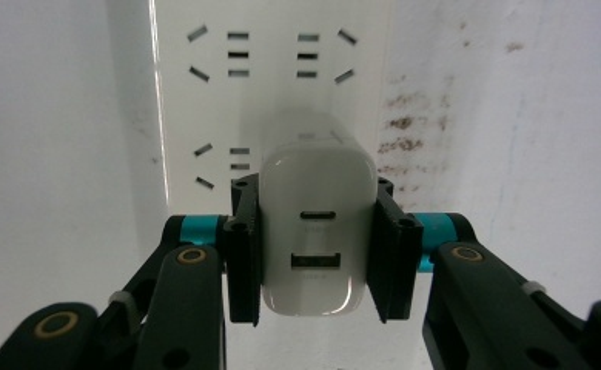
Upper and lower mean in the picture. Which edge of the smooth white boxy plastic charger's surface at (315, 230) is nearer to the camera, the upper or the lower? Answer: the upper edge
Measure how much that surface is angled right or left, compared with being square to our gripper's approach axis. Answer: 0 degrees
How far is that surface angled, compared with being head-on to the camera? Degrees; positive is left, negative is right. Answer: -8
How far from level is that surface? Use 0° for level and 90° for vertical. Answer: 4 degrees
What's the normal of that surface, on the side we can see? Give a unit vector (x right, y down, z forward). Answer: (0.09, 0.29, -0.95)
